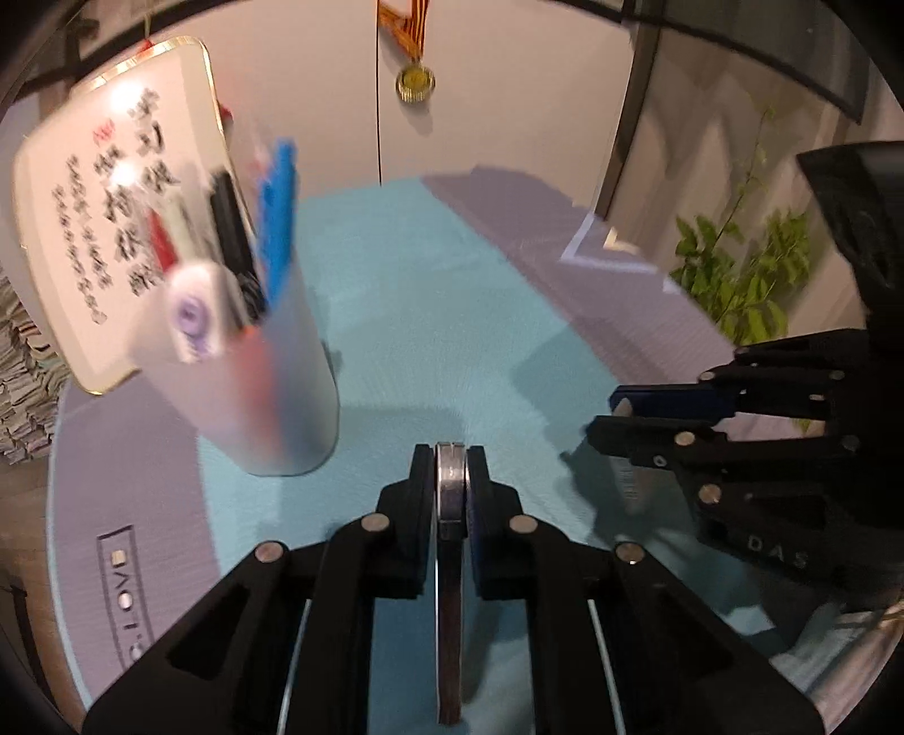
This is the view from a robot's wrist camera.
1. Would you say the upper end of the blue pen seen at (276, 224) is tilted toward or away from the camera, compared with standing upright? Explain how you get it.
Ends: upper (284, 140); lower (276, 309)
Axis, lower to upper (right, down, forward): x=0.13, y=-0.89, z=-0.44
Up: x=0.05, y=-0.61, z=-0.79
Result: Away
